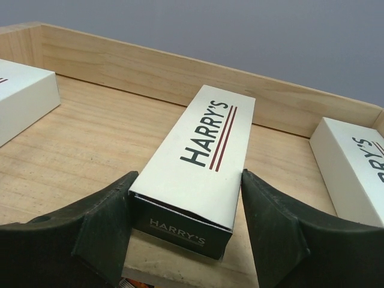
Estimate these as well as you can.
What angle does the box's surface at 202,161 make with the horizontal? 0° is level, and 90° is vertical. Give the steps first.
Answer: Normal (right, down, forward): (0.17, -0.80, -0.58)
Up: (0.19, -0.78, -0.60)
Result: 2°.
